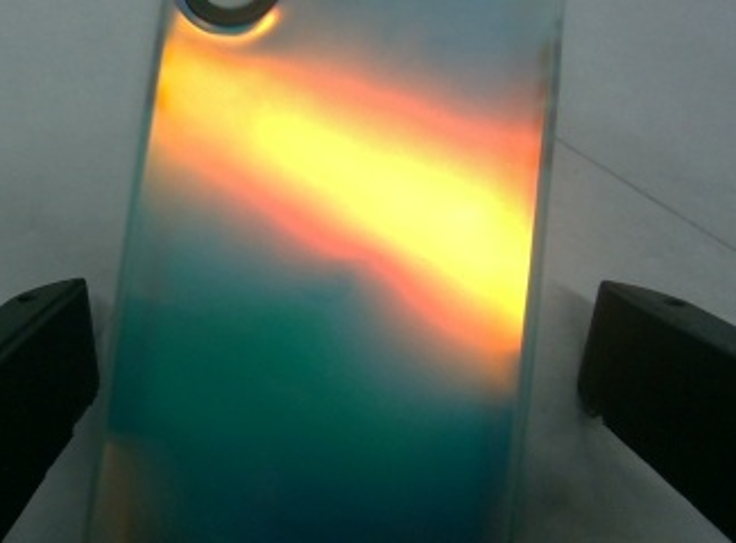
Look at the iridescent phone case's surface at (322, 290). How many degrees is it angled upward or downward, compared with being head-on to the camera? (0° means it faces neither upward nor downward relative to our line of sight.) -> 2 degrees up
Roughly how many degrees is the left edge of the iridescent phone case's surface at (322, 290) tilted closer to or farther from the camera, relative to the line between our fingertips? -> 2 degrees farther
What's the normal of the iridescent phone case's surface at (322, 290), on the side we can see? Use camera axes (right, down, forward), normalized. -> [0.12, -0.07, -0.99]
